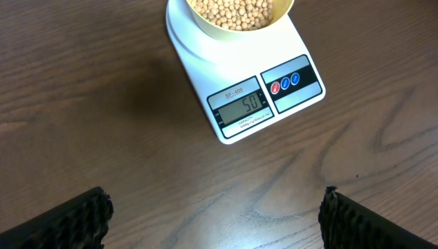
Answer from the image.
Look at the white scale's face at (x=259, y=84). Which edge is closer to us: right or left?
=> left
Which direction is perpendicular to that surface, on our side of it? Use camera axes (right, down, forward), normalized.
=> (0.14, -0.06, -0.99)
